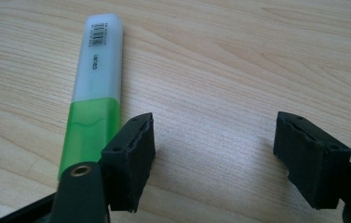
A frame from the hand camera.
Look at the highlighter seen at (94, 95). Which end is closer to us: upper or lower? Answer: lower
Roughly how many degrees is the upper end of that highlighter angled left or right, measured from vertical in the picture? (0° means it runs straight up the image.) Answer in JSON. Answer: {"direction": "right", "degrees": 8}
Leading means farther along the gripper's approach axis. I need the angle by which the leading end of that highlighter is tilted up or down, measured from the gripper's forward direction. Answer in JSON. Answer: {"direction": "up", "degrees": 41}
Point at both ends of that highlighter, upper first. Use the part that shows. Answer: (106, 11) and (82, 178)
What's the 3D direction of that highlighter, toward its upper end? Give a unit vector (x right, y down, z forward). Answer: x=-0.09, y=-0.85, z=0.52
